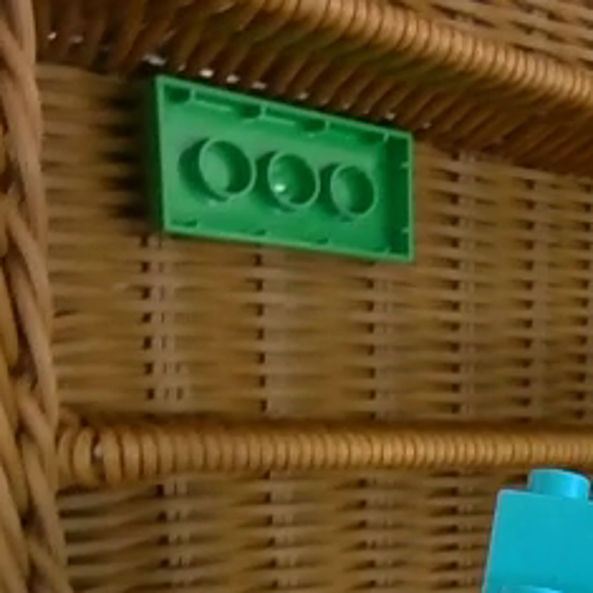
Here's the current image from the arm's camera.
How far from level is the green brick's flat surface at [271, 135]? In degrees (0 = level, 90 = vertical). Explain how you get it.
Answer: Normal (right, down, forward): x=0.47, y=0.01, z=-0.88
Up: x=0.45, y=-0.03, z=-0.89
Result: 3°
